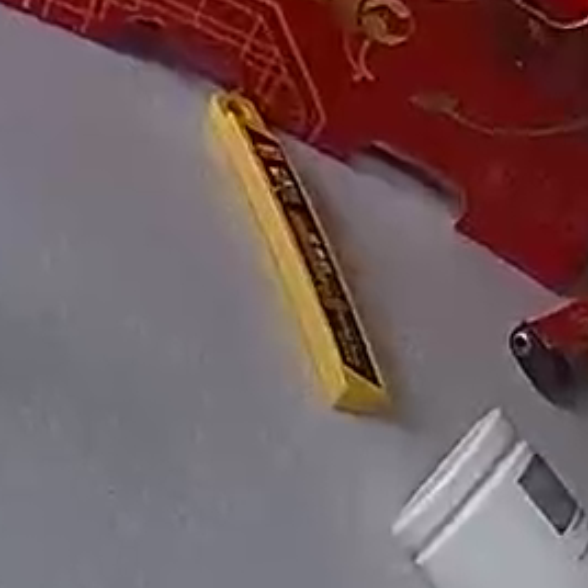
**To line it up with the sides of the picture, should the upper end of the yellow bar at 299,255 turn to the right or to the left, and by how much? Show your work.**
Ends: upper 222,91; lower 364,424
Result: turn it 23 degrees to the right

